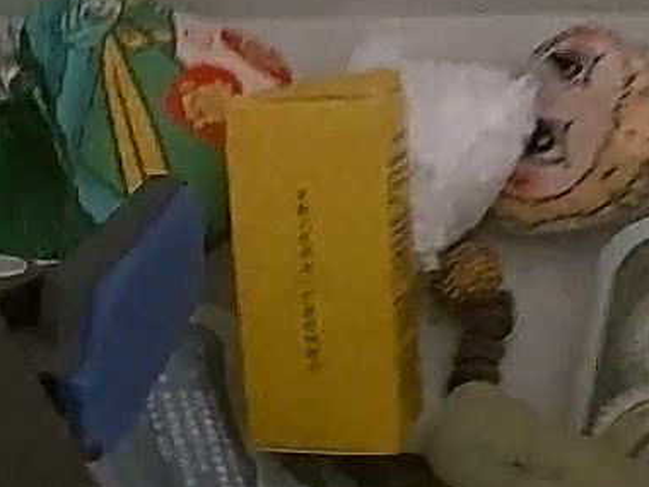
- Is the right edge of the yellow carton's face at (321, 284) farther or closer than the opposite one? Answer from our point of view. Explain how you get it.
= Normal (right, down, forward): [-0.14, 0.13, -0.98]
Result: closer
